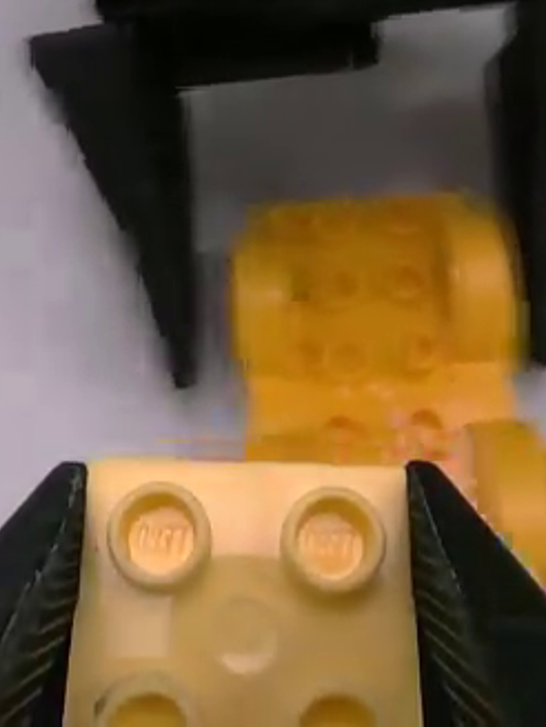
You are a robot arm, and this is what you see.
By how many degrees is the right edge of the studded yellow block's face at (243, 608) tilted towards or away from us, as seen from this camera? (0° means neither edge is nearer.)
Towards us by 2°.

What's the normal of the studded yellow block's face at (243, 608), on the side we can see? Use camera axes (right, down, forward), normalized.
x=-0.01, y=-0.21, z=-0.98

